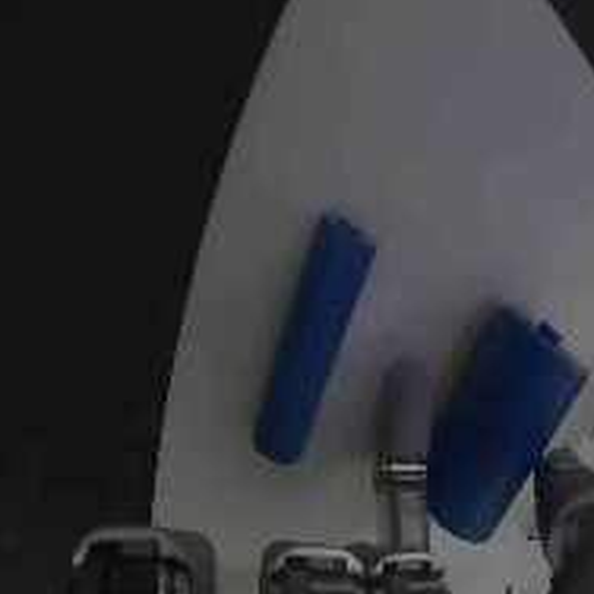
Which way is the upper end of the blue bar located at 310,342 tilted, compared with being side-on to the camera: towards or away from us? towards us
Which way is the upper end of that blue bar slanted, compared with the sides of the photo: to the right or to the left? to the right
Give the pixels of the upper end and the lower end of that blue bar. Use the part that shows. 352,224 and 274,462
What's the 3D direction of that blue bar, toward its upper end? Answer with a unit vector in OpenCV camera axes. (0.35, -0.89, -0.29)
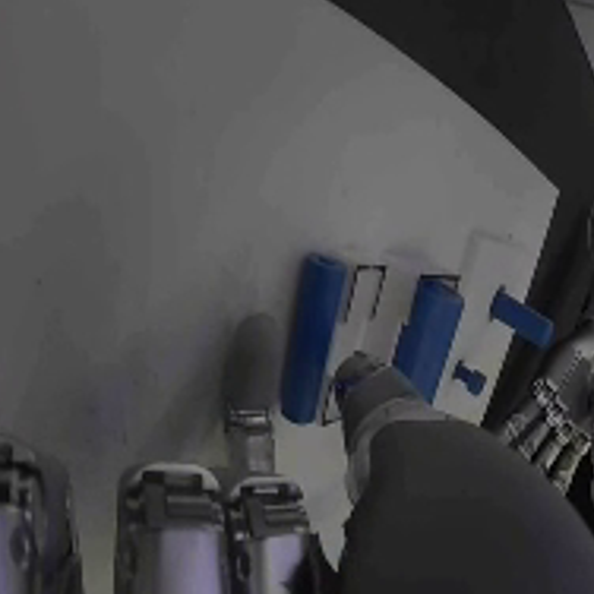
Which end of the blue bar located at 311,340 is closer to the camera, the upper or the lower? the upper end
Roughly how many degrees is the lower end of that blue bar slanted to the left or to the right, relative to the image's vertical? 11 deg to the left
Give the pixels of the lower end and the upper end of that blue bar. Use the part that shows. 294,422 and 328,257
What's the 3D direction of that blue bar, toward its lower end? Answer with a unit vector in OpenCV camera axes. (-0.22, 0.94, 0.26)
